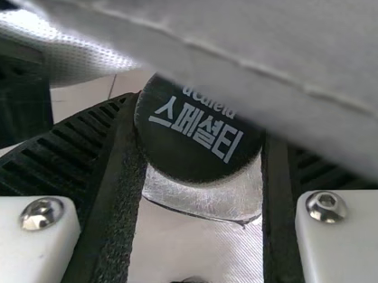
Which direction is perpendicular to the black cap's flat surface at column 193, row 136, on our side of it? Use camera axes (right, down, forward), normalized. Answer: (-0.19, 0.00, -0.98)
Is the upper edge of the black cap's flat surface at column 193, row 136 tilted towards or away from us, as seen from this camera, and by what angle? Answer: 0 deg
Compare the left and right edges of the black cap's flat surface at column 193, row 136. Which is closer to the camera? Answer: Right
